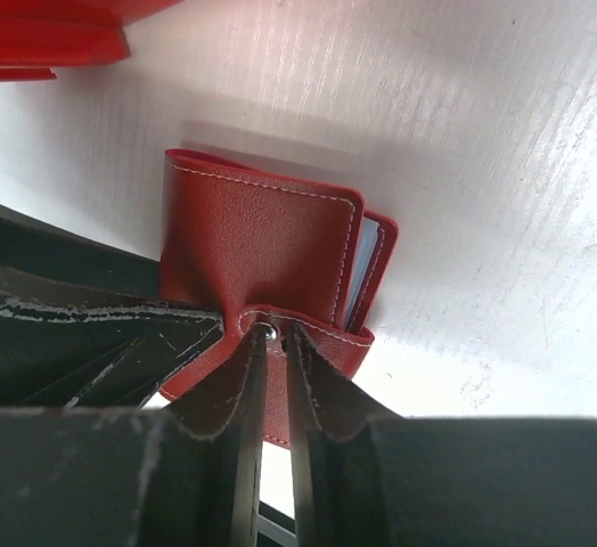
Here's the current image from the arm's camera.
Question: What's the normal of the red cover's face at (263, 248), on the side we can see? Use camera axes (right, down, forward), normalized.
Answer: (-0.29, 0.38, -0.88)

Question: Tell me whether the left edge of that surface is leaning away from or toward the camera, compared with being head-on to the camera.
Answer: Away from the camera.

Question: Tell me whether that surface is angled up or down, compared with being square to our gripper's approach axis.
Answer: Up.

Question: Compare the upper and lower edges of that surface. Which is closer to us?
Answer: The upper edge.

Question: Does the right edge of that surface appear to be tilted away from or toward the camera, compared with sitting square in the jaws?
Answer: Toward the camera.

